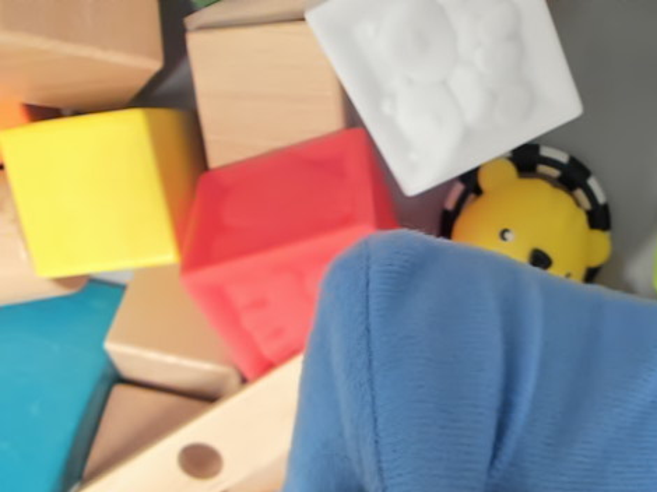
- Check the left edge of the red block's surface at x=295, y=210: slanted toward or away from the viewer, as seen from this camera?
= Away.
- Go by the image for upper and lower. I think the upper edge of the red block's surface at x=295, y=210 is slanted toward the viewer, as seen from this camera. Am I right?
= Nope.
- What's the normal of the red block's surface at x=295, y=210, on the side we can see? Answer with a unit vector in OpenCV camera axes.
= (-0.31, -0.74, -0.60)
